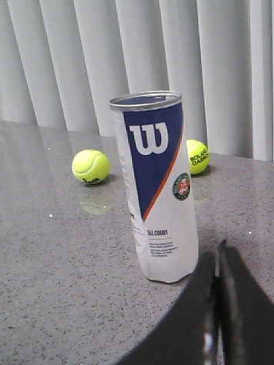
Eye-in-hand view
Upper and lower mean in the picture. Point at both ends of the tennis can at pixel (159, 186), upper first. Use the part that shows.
(143, 92) and (175, 281)
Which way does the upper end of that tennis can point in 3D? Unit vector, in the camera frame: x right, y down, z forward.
[-0.17, -0.89, -0.43]
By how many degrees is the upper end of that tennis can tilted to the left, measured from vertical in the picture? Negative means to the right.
10
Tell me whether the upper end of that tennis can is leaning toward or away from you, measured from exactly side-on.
toward
